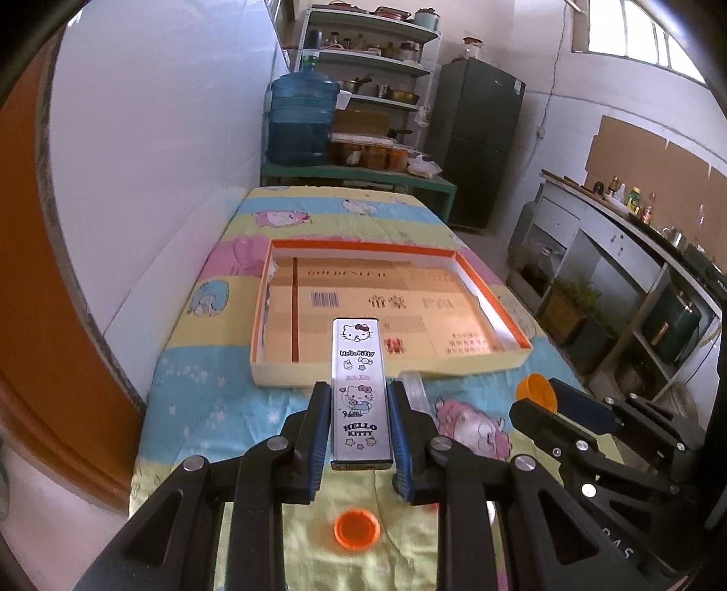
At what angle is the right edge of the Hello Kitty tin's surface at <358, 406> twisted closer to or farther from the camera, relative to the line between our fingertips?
2 degrees farther
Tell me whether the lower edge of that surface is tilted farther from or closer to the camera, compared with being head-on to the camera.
Closer
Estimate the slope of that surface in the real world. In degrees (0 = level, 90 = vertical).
10 degrees
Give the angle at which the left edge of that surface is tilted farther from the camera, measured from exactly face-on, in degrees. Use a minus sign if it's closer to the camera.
-3
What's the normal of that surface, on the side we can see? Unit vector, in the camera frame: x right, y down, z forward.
(0.06, -0.71, -0.70)
